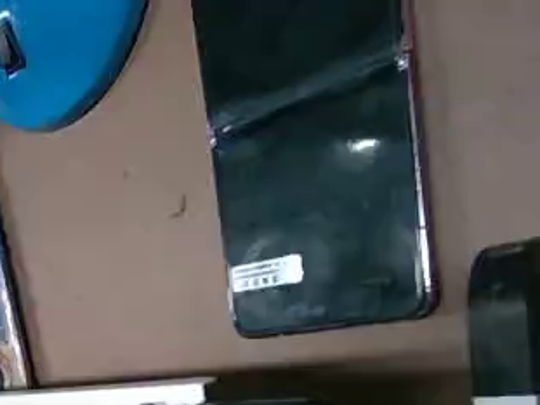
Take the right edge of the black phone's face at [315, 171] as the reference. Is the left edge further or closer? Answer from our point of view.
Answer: Further.
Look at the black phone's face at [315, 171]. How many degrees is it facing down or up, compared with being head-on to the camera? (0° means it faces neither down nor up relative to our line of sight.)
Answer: Up by 4°.
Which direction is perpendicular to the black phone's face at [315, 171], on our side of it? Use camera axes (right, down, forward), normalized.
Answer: (-0.53, -0.03, -0.85)
